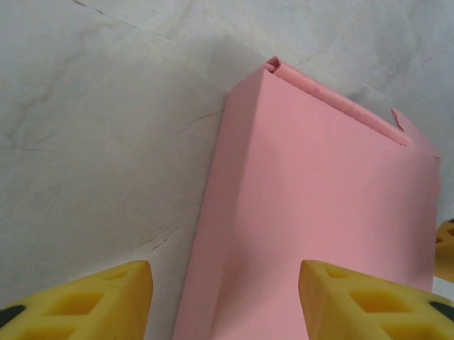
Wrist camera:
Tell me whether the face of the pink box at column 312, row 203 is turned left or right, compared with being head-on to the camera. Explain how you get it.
Normal (right, down, forward): [0.47, -0.08, -0.88]
Result: Right.
